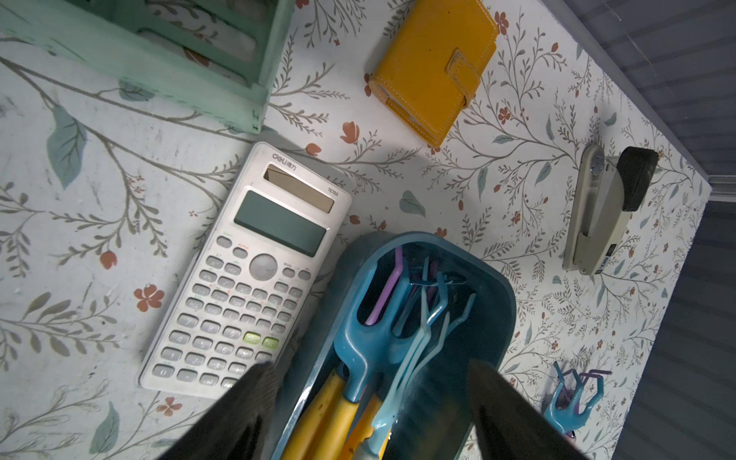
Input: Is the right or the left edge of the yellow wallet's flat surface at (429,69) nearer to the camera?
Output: left
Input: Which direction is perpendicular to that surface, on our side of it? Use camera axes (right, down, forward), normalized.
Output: (0.34, 0.18, -0.92)
